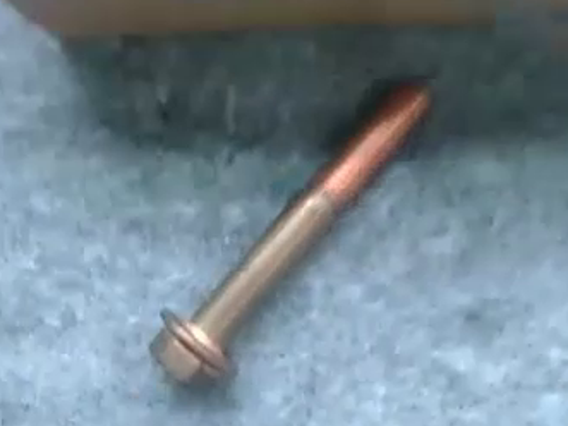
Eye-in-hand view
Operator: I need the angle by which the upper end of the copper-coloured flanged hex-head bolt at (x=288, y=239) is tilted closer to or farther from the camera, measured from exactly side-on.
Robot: 8° farther
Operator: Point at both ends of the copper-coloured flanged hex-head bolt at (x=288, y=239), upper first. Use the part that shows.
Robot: (x=425, y=87) and (x=167, y=373)
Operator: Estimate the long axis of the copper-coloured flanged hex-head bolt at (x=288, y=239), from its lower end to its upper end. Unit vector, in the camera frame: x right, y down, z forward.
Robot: x=0.66, y=-0.74, z=0.15
